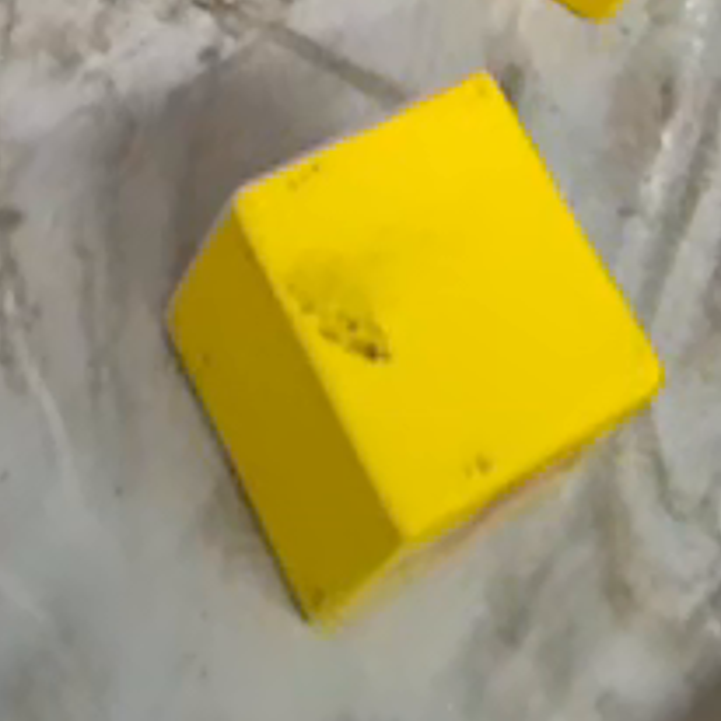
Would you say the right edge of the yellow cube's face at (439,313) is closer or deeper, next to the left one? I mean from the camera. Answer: deeper
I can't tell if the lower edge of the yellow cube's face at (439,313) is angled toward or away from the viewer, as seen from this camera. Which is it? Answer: toward
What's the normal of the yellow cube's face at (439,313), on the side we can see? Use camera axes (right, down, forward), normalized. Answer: [0.30, -0.26, -0.92]
